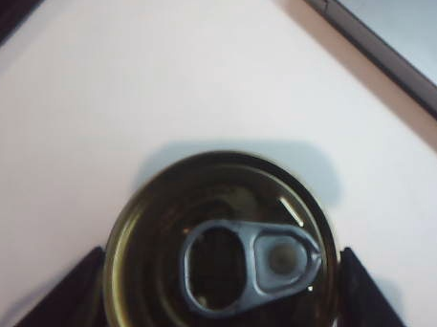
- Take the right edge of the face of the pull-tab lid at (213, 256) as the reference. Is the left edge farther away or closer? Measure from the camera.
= Farther away.
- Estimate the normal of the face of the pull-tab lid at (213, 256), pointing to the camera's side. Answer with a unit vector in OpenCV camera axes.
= (-0.14, -0.19, -0.97)
